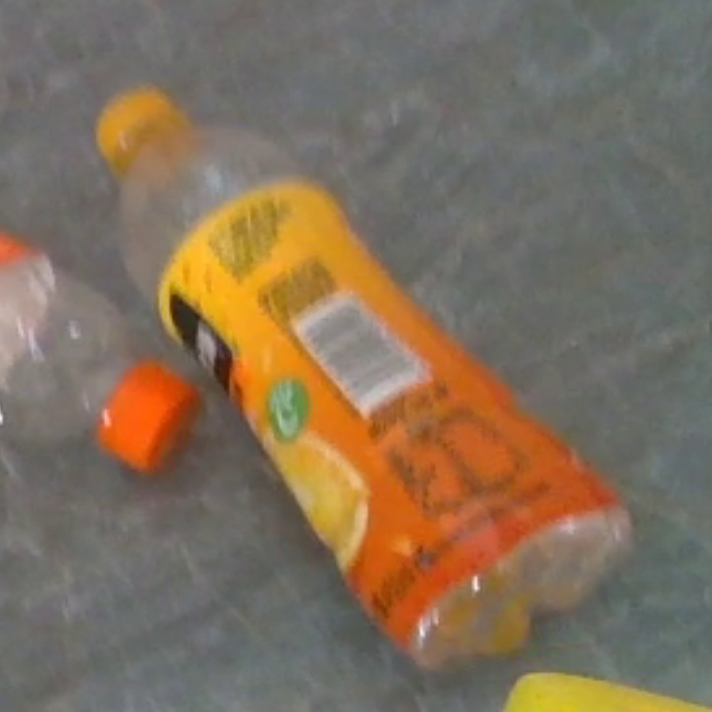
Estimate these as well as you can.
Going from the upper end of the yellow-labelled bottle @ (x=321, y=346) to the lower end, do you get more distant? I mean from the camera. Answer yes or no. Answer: No.
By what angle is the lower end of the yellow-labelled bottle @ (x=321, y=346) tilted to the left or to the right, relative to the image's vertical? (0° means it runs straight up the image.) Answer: To the right by 39 degrees.
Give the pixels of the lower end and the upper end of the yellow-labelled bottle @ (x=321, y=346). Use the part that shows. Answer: (x=546, y=629) and (x=120, y=96)
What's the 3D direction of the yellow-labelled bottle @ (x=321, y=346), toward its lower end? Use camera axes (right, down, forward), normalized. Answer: (0.54, 0.69, -0.48)
